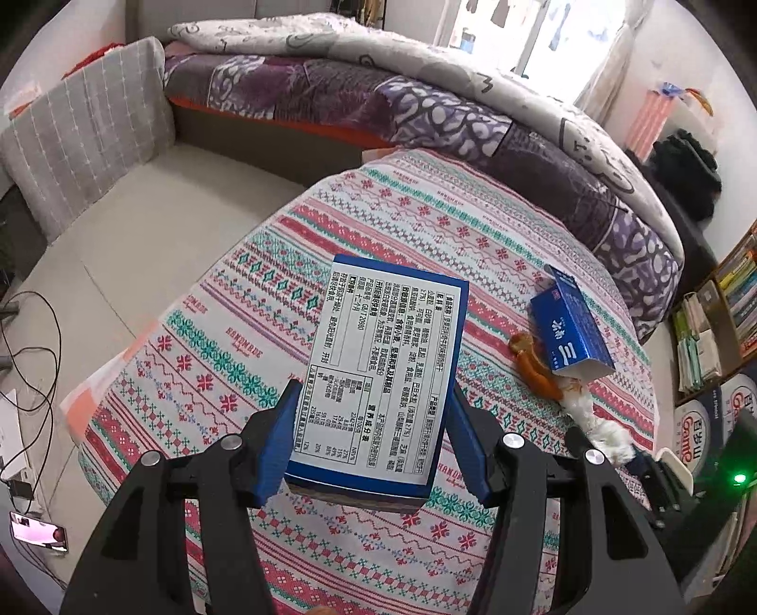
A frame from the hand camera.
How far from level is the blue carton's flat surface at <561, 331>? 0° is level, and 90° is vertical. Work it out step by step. Normal (right, down, forward): (-0.72, -0.54, -0.45)
Up: (0.19, -0.51, -0.84)
Result: 59 degrees
